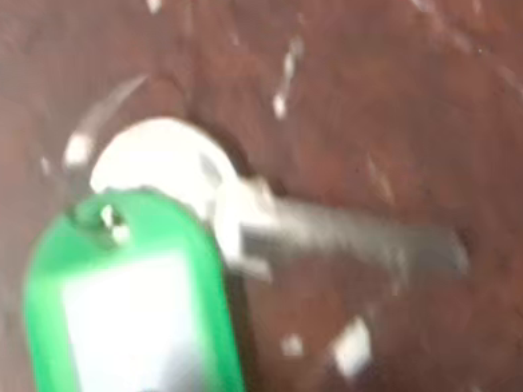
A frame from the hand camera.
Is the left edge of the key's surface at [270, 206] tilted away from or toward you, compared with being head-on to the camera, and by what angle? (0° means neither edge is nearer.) Toward by 3°.
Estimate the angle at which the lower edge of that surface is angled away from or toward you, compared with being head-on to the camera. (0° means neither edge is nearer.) Away by 4°.
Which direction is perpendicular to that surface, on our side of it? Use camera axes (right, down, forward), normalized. [0.03, 0.06, -1.00]
